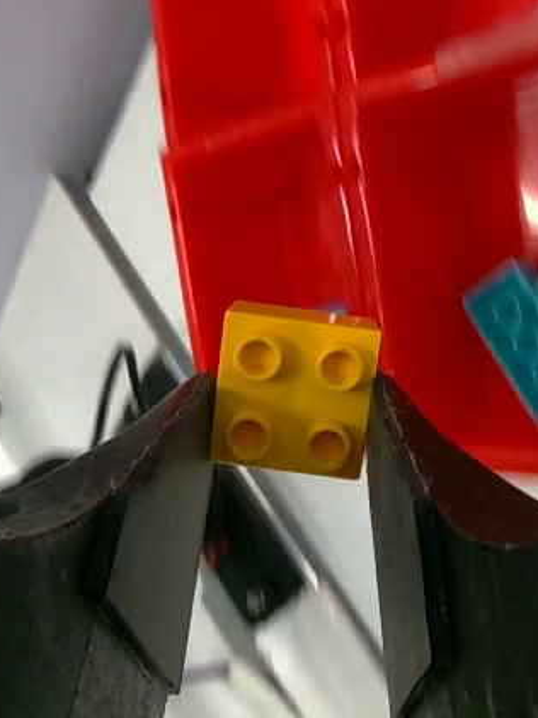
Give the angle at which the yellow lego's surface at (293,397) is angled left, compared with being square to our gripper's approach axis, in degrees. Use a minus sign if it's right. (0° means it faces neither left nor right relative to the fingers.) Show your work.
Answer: Normal (right, down, forward): (-0.14, 0.18, -0.97)
Fingers: (0.05, -0.82, 0.58)
Result: 5
